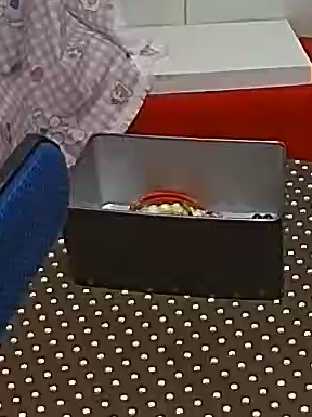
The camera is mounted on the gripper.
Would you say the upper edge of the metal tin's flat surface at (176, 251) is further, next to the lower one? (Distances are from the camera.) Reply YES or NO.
NO
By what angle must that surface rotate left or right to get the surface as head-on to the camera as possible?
turn it 13° right
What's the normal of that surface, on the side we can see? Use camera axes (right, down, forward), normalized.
x=-0.20, y=0.60, z=-0.77
